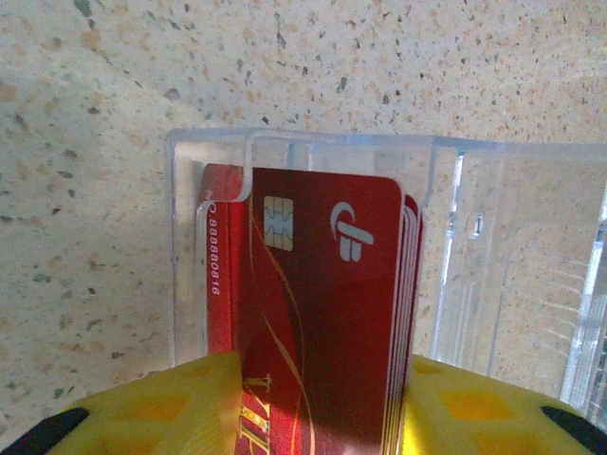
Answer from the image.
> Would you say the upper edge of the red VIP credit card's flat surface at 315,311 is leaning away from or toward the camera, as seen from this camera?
Toward the camera.
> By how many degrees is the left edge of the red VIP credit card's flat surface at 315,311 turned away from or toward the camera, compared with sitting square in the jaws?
37 degrees away from the camera.
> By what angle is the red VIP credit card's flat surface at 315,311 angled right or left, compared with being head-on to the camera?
38 degrees left.
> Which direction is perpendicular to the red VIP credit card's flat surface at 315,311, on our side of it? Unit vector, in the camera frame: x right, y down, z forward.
x=-0.62, y=0.12, z=-0.78
